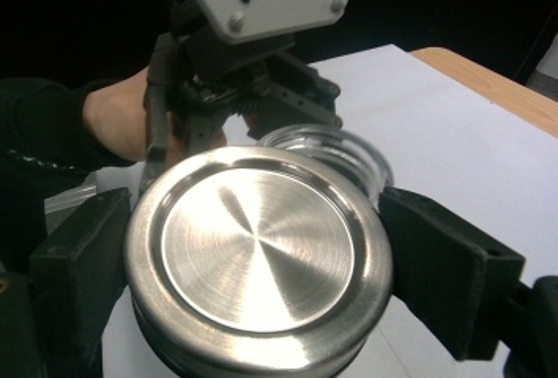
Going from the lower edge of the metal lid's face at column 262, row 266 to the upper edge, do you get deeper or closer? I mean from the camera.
deeper

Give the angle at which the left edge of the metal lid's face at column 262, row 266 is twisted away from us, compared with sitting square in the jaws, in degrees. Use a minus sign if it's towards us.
2

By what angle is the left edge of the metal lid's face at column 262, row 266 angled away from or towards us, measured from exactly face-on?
towards us by 5°

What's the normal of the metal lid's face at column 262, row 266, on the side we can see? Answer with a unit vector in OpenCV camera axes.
(0.11, -0.60, -0.79)

